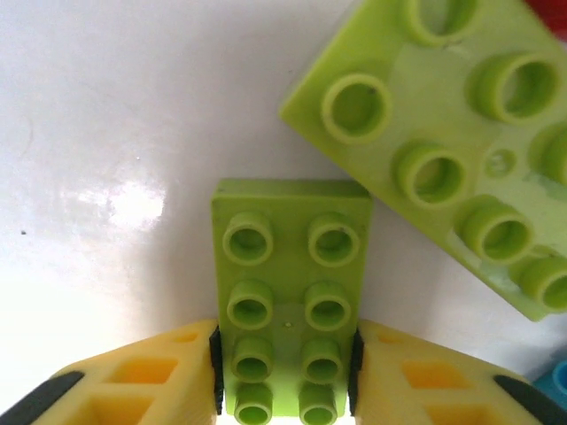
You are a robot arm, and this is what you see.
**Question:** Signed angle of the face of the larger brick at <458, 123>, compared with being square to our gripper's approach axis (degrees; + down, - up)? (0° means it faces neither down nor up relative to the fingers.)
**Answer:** -2

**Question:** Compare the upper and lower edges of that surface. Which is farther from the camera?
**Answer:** Lower.

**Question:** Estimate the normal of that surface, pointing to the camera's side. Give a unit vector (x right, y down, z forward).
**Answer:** (0.00, 0.41, -0.91)

